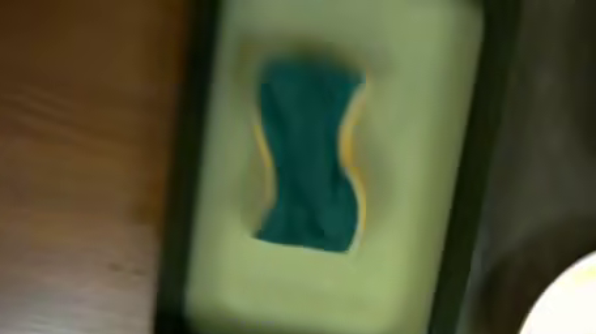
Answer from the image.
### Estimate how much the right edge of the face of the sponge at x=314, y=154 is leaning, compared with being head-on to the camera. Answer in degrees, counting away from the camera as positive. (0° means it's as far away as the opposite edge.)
-6

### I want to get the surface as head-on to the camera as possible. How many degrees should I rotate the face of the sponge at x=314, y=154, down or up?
Turn it down by 4 degrees

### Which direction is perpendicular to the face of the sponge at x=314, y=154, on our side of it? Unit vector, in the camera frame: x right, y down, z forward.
(-0.14, -0.05, -0.99)

